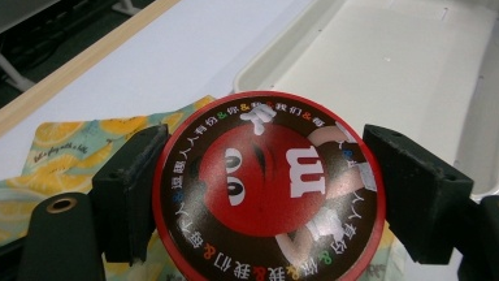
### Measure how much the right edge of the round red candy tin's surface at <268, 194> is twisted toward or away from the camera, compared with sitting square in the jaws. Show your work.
Normal (right, down, forward): x=0.03, y=-0.43, z=-0.90
Line between the fingertips: x=1.00, y=0.00, z=0.03
Result: 0 degrees.

